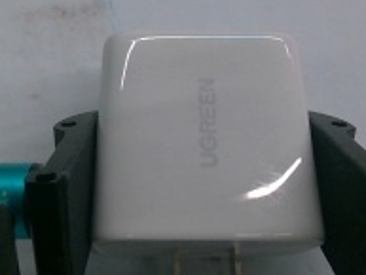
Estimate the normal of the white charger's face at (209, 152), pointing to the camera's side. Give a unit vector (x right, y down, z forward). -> (0.06, -0.40, -0.91)
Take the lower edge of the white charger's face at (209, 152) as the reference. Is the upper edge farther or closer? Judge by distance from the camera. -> Farther
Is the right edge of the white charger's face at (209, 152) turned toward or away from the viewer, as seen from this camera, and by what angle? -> 8 degrees away
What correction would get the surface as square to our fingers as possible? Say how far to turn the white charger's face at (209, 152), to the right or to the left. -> Turn it 2 degrees left
